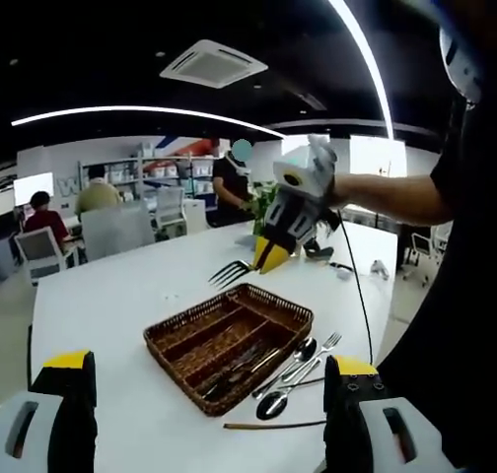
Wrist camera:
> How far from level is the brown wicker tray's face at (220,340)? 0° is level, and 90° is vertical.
1 degree
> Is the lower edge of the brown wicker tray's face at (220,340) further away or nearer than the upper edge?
Nearer
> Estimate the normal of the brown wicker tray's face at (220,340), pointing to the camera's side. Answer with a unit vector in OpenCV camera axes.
[0.02, -0.96, -0.29]
